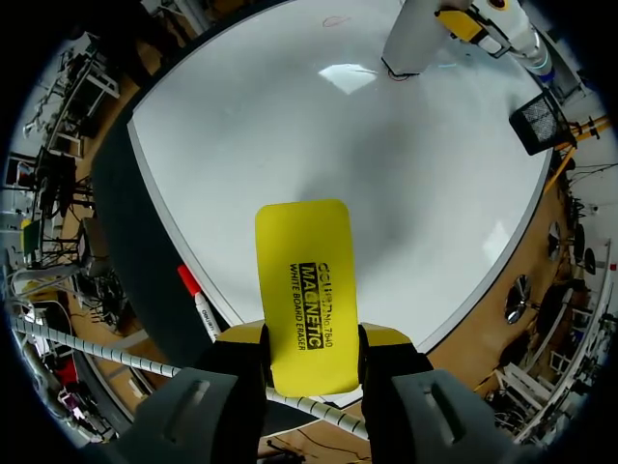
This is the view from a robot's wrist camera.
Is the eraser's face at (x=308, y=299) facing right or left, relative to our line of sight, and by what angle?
1 degree left
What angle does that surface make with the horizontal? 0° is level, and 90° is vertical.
10 degrees
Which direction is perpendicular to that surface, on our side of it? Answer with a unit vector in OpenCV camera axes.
x=-0.01, y=-0.17, z=-0.99
